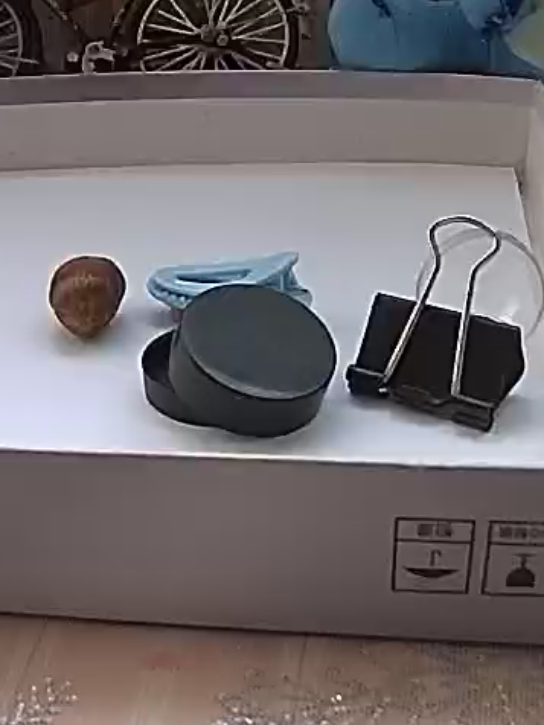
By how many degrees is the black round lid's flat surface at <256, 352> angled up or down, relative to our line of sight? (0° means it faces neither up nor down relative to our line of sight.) Up by 44 degrees
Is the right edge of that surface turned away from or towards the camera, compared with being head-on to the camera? Away
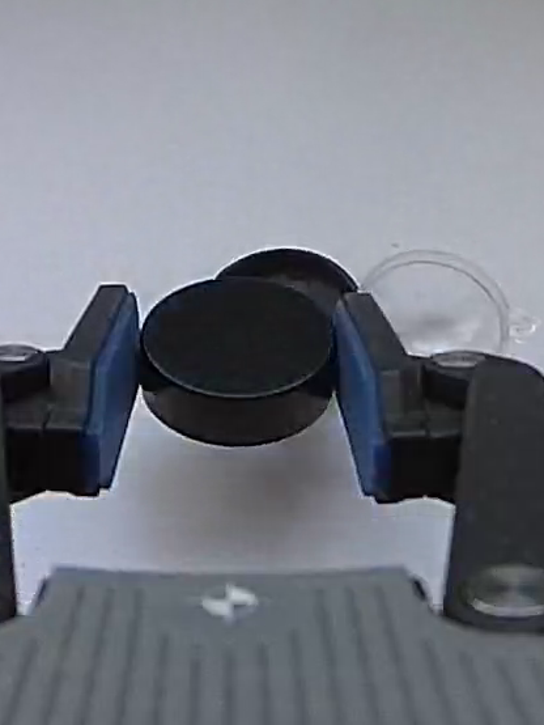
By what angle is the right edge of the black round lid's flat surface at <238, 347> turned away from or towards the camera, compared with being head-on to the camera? Towards by 3 degrees
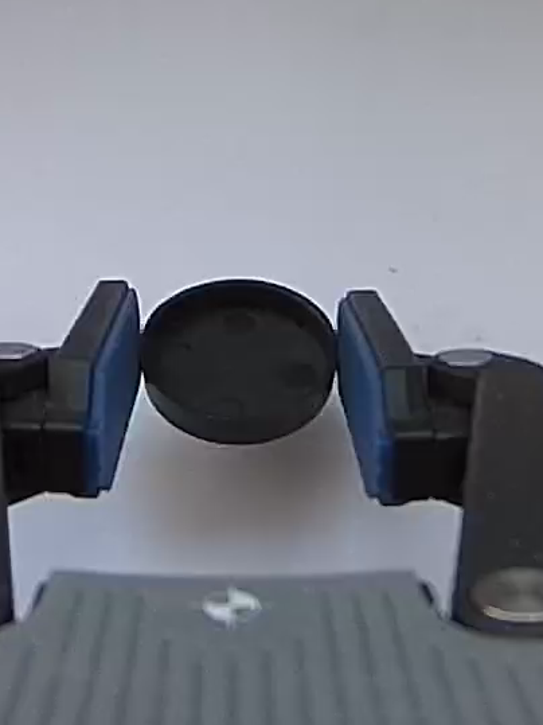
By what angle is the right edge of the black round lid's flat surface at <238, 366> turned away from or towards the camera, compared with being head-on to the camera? Towards by 4 degrees
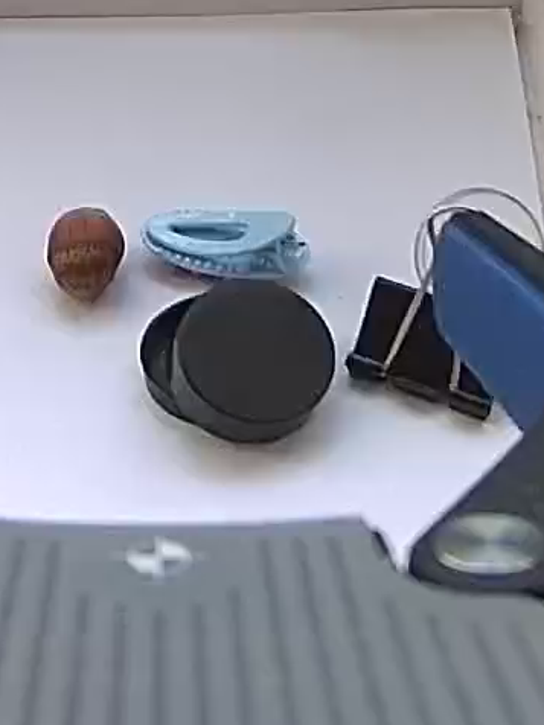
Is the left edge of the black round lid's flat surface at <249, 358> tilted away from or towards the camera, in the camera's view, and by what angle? Towards by 10 degrees
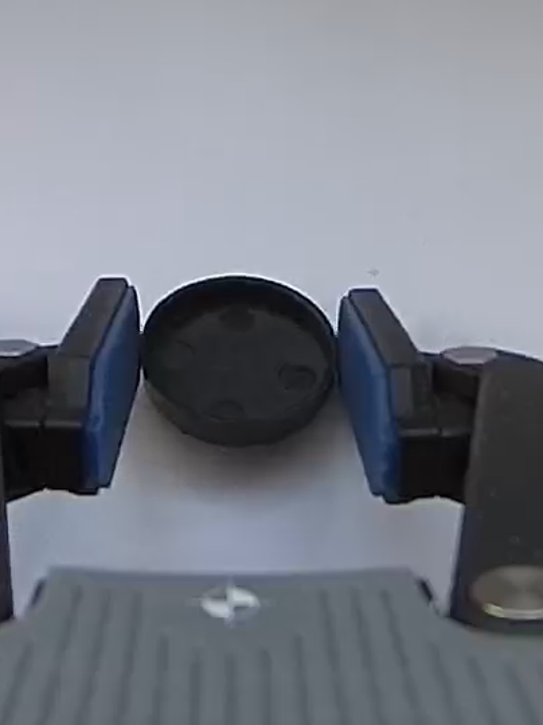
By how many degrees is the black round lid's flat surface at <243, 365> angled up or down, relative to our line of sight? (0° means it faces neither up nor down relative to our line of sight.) Up by 23 degrees
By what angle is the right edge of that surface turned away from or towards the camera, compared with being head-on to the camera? Towards by 7 degrees
